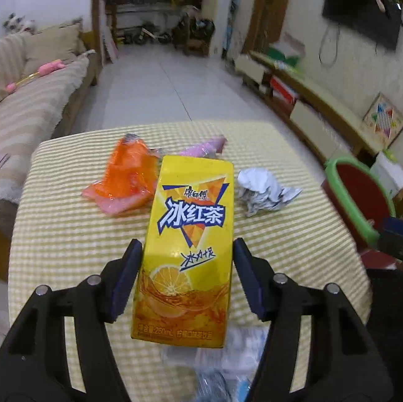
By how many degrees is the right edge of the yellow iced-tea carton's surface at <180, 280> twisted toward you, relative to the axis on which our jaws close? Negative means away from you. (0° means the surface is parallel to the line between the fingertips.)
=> -1
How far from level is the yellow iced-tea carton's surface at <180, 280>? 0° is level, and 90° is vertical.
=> 7 degrees.
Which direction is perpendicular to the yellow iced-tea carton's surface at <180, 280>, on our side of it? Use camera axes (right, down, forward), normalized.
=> x=0.09, y=-0.49, z=-0.87
